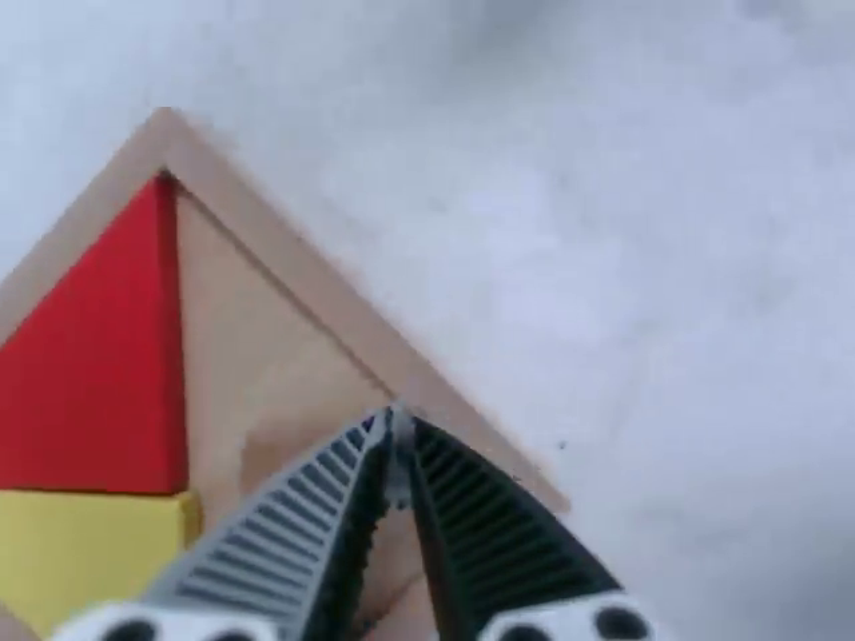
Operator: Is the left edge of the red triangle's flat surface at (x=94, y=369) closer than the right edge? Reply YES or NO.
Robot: NO
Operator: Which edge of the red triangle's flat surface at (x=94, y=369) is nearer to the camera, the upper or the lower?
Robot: upper
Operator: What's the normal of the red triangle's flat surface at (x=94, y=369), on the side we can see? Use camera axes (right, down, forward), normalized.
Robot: [-0.08, 0.08, -0.99]
